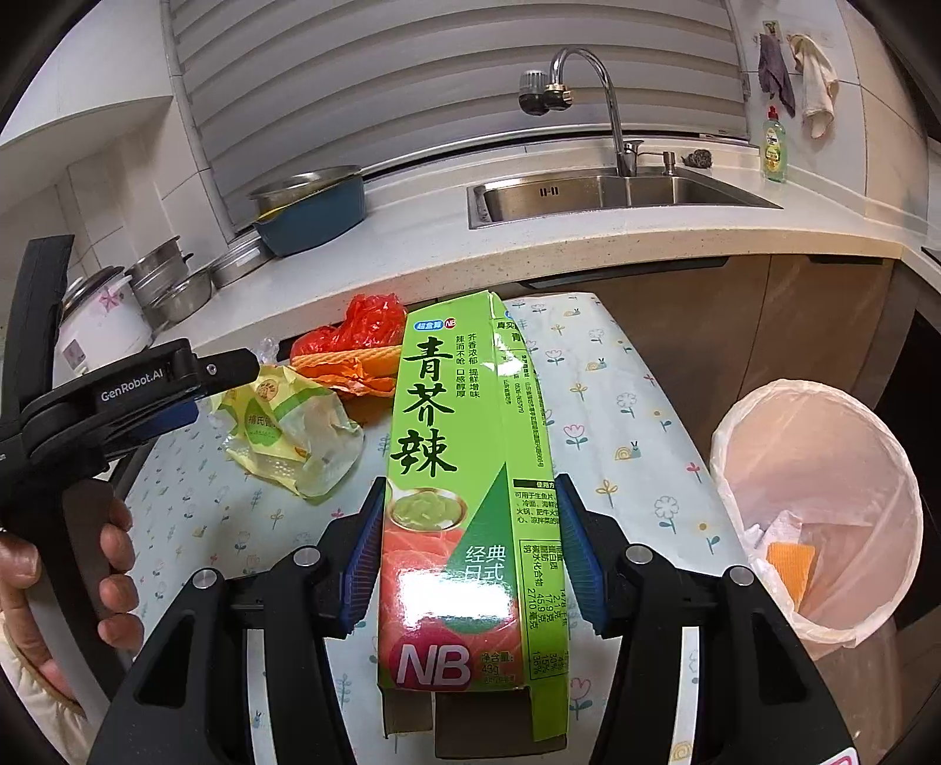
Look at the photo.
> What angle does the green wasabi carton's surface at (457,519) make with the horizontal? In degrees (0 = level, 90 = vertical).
16°
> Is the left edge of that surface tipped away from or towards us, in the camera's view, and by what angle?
away by 3°
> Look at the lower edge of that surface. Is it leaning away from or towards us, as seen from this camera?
towards
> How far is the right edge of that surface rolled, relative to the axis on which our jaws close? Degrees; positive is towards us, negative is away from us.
1
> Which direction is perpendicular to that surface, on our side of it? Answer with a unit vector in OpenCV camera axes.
(-0.01, -0.66, -0.75)
